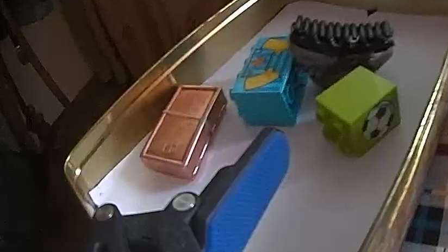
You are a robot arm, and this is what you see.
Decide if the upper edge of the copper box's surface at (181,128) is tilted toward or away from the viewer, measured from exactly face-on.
Away.
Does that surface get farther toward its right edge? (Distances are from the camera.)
No.
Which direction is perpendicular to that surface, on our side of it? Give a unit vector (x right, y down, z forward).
(-0.35, -0.66, -0.67)
